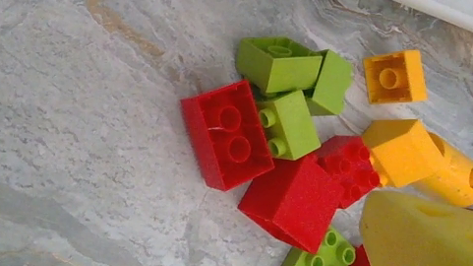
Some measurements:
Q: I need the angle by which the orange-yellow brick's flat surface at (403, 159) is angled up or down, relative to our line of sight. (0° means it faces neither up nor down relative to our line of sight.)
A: down by 30 degrees
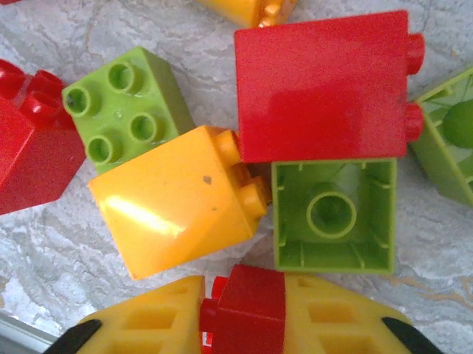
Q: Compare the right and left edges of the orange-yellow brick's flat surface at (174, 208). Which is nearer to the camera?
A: right
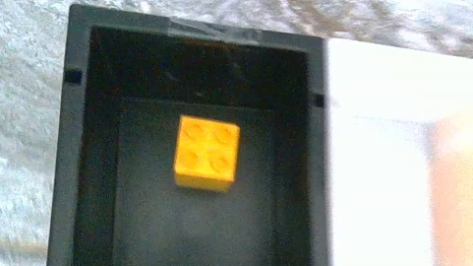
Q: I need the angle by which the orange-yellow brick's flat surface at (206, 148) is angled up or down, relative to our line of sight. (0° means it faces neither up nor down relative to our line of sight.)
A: up by 11 degrees
